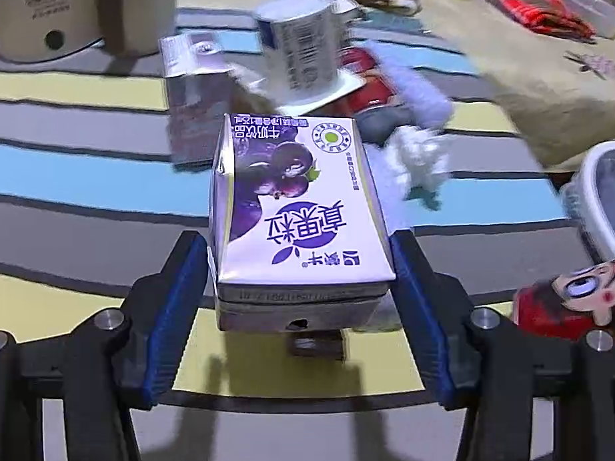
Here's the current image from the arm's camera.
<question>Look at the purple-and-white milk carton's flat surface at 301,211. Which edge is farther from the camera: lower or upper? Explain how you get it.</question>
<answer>Normal (right, down, forward): (0.11, -0.57, -0.81)
Result: Upper</answer>
